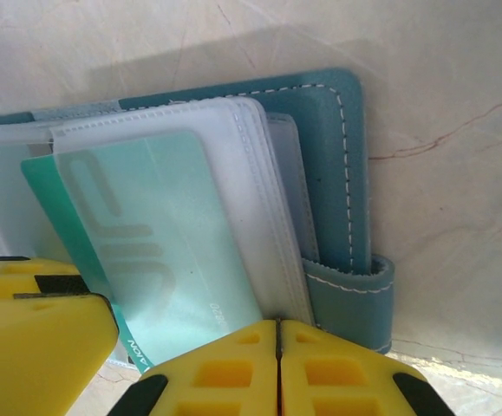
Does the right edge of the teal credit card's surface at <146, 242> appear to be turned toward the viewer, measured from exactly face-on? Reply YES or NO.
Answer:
YES
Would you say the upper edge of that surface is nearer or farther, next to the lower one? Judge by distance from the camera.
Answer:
nearer
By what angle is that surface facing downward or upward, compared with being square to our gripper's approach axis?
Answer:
1° down
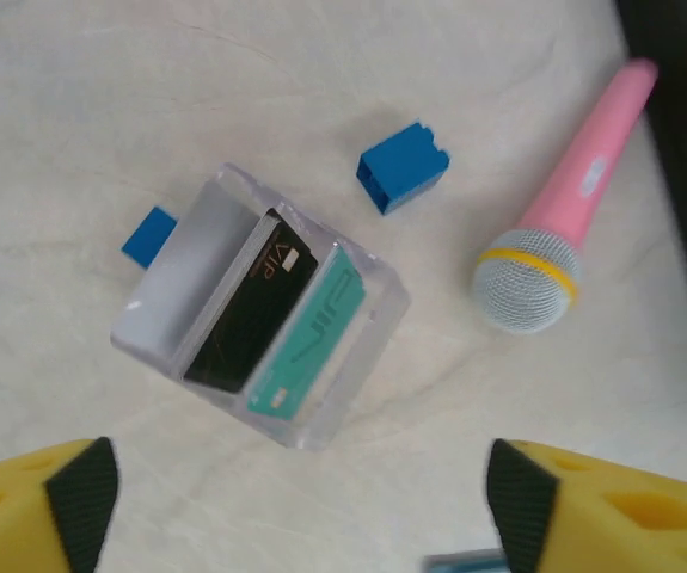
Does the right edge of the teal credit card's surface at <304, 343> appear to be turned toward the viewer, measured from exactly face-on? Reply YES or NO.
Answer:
NO
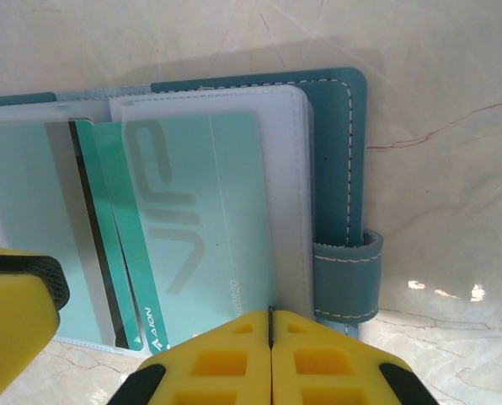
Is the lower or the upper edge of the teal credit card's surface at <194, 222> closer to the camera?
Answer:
upper
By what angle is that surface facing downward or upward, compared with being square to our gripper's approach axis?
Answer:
6° up
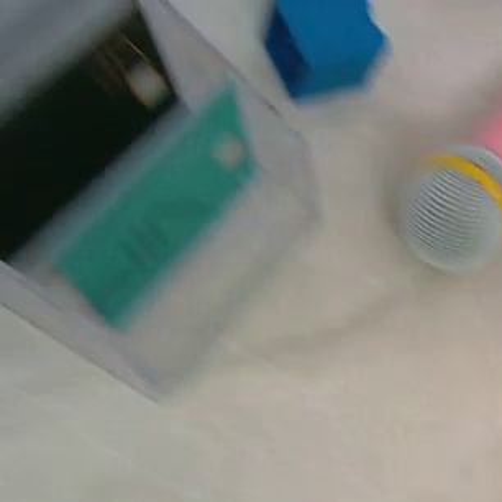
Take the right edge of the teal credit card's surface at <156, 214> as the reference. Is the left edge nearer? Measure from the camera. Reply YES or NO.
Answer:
YES
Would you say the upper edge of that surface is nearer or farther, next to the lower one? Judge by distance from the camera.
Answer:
nearer
